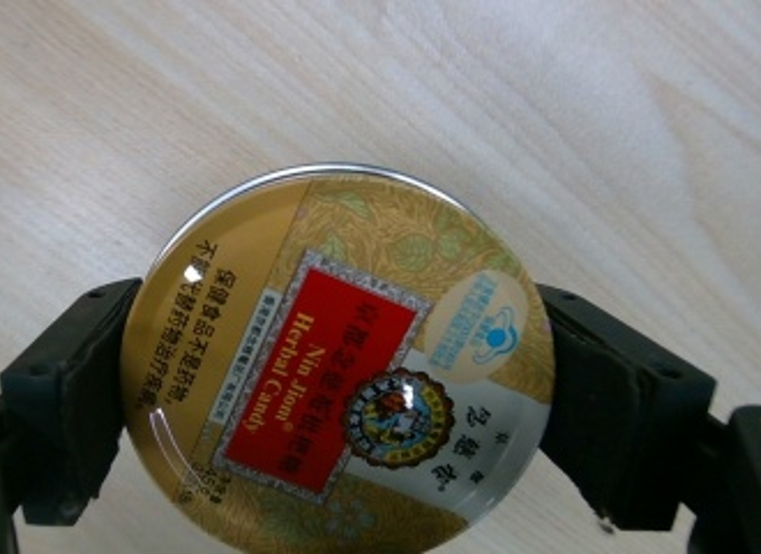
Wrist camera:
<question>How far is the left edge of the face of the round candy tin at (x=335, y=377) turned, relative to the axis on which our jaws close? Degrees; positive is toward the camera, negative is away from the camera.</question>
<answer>-3</answer>
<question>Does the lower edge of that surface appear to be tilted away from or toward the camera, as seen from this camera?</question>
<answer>Away from the camera</answer>
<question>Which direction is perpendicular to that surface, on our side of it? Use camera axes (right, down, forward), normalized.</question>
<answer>[0.15, 0.22, -0.96]</answer>
